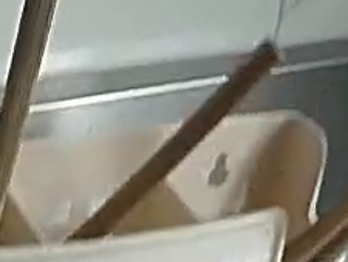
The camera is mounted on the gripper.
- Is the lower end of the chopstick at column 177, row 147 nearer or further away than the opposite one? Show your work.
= Ends: lower column 76, row 246; upper column 275, row 46
Axis, upper to lower (right, down, forward): [-0.65, 0.65, 0.39]
Result: further away
